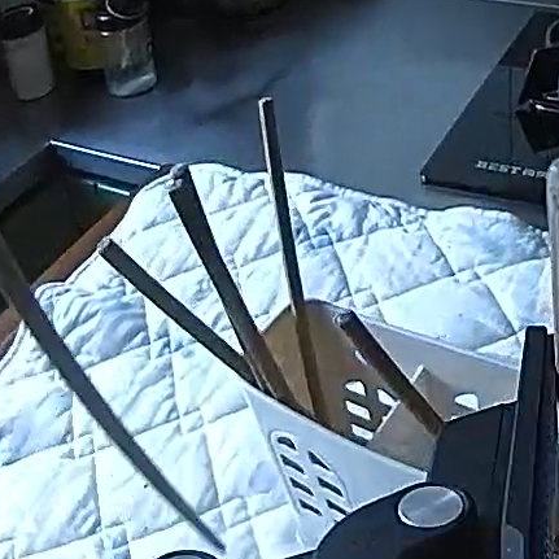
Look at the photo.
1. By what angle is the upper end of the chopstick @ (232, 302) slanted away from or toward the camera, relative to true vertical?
2 degrees away from the camera
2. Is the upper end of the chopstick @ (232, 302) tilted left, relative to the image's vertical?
yep
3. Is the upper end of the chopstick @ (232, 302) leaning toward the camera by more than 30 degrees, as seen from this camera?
yep
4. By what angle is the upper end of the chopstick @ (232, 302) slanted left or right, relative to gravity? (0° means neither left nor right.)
7 degrees left
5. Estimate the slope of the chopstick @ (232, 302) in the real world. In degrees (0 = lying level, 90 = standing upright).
82 degrees
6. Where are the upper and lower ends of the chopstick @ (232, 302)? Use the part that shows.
(171, 168) and (301, 433)
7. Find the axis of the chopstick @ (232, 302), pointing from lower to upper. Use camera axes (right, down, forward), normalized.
(-0.31, -0.72, -0.62)
